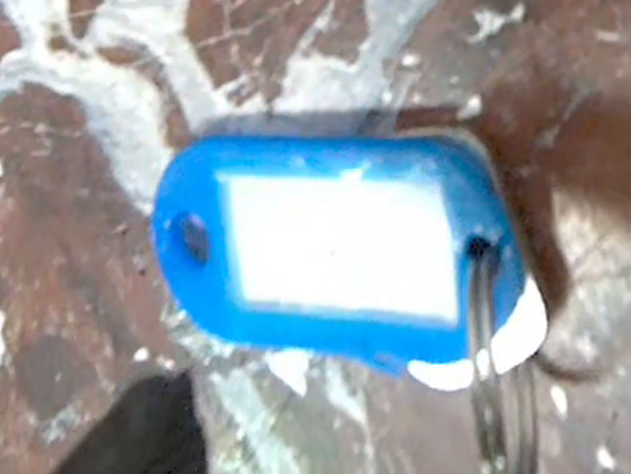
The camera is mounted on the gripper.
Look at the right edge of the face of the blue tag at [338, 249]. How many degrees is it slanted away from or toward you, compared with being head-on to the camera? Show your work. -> Normal (right, down, forward): x=-0.61, y=0.38, z=-0.70
Result: Toward me by 40 deg
